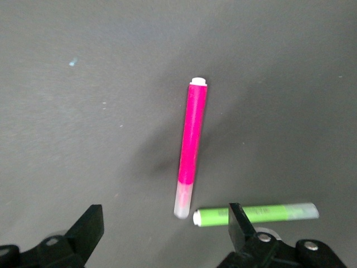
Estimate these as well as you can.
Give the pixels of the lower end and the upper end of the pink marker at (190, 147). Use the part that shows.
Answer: (180, 218) and (199, 77)
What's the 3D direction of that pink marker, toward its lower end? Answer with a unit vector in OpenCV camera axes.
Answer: (-0.11, 0.97, 0.22)
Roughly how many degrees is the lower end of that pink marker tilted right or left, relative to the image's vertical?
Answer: 8° left
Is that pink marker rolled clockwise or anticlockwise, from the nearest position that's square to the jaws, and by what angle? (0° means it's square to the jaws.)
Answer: 8° clockwise
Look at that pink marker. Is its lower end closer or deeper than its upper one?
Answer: deeper
